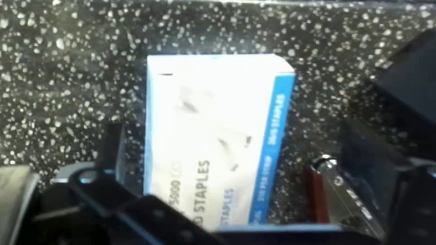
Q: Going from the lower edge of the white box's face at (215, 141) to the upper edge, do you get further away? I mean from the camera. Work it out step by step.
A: Normal (right, down, forward): (0.24, 0.48, -0.85)
Result: nope
